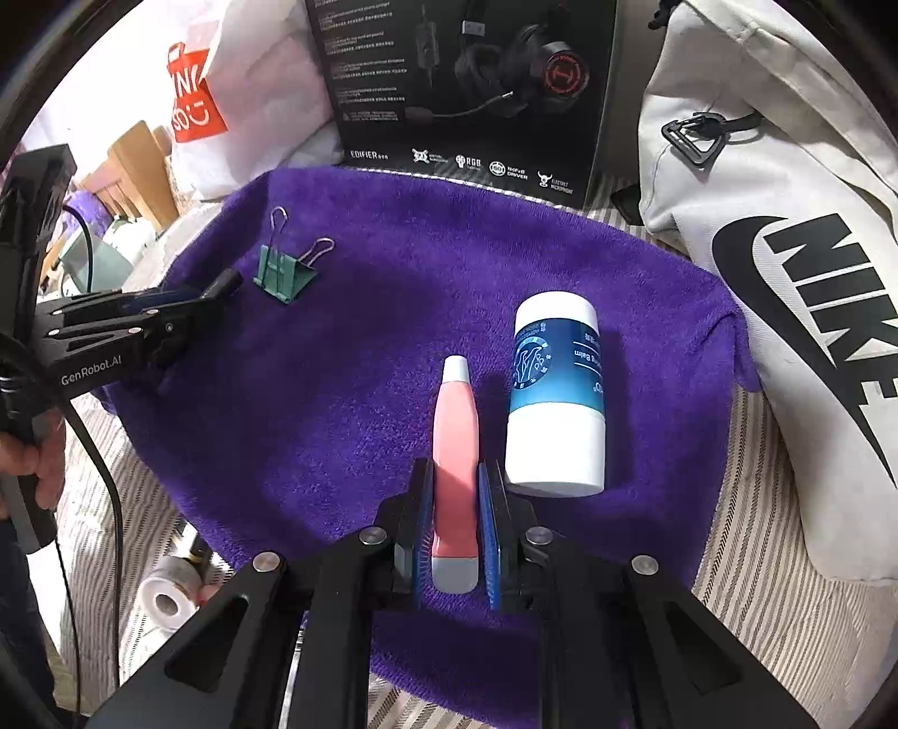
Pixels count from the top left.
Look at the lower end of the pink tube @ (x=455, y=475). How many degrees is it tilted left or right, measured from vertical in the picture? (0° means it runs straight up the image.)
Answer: 1 degree left.
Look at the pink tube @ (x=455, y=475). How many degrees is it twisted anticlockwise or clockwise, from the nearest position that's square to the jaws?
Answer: 1 degree clockwise.
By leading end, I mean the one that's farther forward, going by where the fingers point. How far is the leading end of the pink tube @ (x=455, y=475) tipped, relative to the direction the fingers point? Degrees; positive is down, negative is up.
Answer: -55
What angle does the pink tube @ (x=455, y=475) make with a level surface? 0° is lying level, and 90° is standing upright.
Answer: 5 degrees.
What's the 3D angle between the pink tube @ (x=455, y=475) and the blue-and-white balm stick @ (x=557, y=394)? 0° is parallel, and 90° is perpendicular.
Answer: 8 degrees.
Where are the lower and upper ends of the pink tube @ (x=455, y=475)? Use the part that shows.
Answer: (x=453, y=593) and (x=456, y=356)
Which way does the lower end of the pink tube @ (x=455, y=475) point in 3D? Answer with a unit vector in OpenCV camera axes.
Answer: (-0.02, 0.92, -0.39)
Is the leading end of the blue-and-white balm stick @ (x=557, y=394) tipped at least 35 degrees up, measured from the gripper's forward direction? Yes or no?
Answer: Yes.
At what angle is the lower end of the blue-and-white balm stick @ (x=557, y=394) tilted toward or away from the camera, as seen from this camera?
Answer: 26 degrees toward.
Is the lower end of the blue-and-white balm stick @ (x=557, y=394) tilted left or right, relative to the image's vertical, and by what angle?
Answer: 1 degree left.
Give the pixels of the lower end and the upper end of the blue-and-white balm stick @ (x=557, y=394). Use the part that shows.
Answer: (x=552, y=497) and (x=555, y=291)
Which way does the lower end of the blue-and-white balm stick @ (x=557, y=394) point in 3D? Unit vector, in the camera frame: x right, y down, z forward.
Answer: (-0.14, 0.88, -0.45)
